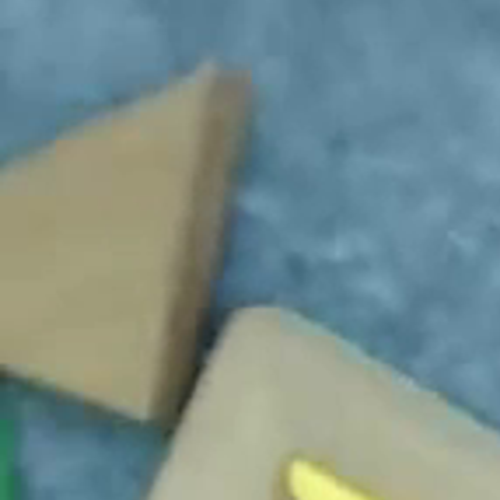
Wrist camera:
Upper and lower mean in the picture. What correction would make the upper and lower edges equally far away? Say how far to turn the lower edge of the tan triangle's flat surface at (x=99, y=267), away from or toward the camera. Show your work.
Normal (right, down, forward): x=-0.41, y=0.10, z=-0.90
Result: Turn it 8° toward the camera.
